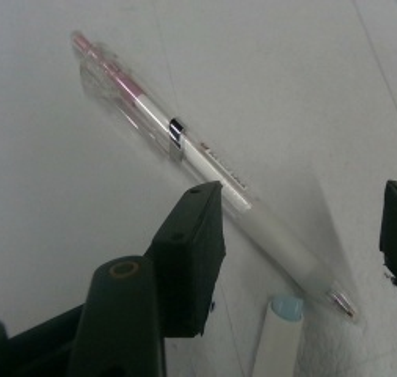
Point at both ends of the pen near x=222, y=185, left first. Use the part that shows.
x=70, y=35 and x=357, y=317
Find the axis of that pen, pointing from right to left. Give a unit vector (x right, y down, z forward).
x=-0.69, y=-0.69, z=0.22
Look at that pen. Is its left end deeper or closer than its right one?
Deeper.
